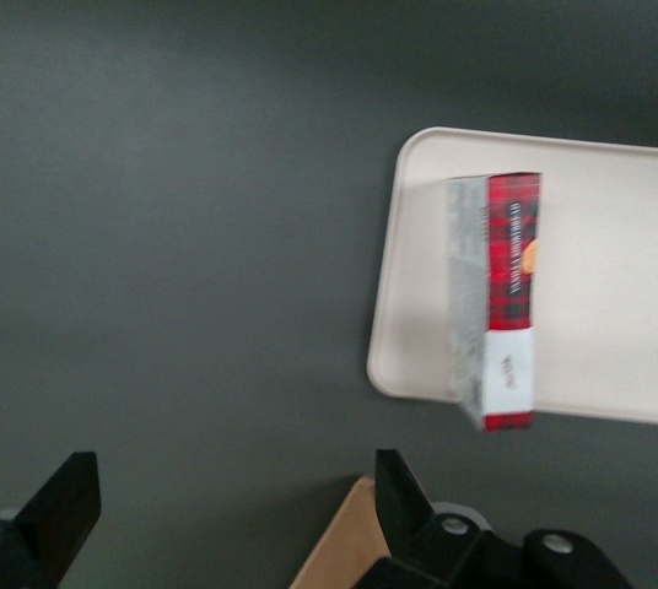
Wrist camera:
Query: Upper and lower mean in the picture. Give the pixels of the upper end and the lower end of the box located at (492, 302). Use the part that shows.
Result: (493, 175) and (490, 430)
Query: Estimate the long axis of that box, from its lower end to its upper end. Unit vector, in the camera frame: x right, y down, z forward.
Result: [-0.06, -0.98, -0.21]
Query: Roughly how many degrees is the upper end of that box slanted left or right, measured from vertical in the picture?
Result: 1 deg right
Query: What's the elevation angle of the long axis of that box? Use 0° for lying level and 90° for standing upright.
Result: 1 deg
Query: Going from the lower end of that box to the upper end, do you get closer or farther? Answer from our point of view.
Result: closer
